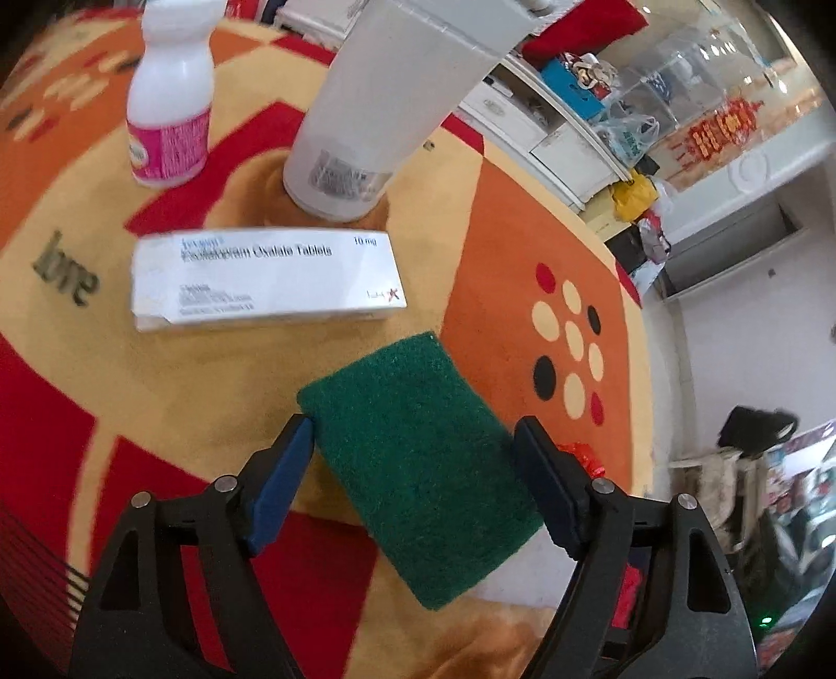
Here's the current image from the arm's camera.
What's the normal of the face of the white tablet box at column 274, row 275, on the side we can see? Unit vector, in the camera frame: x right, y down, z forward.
(0.55, -0.29, -0.78)
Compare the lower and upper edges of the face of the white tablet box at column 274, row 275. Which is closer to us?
The lower edge.
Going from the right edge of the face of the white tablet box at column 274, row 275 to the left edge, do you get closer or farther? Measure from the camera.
Closer.
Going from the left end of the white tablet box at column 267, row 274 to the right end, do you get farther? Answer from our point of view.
Yes.
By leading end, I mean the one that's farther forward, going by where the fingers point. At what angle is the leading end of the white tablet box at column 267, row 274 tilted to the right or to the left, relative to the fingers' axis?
To the right by 54 deg.
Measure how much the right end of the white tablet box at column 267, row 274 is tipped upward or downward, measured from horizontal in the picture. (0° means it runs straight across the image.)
Upward by 3 deg.
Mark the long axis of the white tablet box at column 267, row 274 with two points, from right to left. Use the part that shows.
column 408, row 272 and column 130, row 286
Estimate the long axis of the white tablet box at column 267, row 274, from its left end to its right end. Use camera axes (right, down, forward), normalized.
(0.79, -0.11, 0.60)
